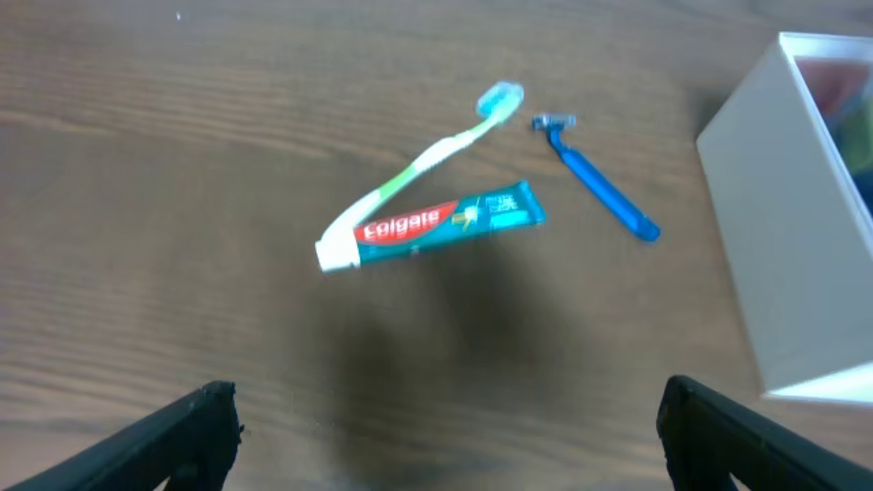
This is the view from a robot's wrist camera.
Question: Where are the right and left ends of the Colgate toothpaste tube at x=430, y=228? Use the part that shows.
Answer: x=540, y=198 and x=319, y=258

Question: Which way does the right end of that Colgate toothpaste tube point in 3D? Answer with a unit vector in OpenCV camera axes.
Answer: x=0.94, y=-0.26, z=0.23

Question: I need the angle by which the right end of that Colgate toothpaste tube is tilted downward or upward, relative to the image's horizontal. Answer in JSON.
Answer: {"direction": "up", "degrees": 15}

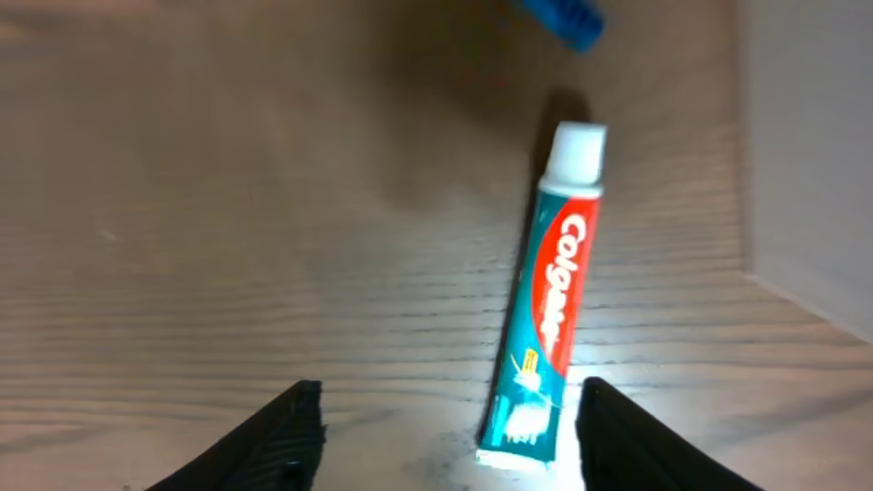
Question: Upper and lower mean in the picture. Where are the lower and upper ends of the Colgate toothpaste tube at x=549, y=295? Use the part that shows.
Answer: x=512, y=473 and x=585, y=124

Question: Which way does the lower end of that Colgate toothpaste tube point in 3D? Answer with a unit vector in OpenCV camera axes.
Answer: x=-0.12, y=0.95, z=0.28

